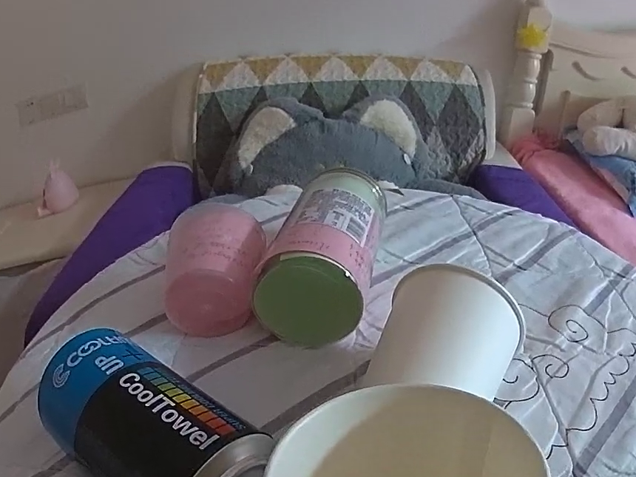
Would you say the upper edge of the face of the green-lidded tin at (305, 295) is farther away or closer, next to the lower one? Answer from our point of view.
Closer.
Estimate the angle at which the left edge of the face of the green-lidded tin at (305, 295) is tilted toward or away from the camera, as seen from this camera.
14° away from the camera.
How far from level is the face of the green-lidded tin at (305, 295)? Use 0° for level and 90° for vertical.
87°.
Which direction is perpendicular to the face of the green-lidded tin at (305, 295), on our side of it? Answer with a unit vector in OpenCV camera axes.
[-0.18, 0.42, -0.89]
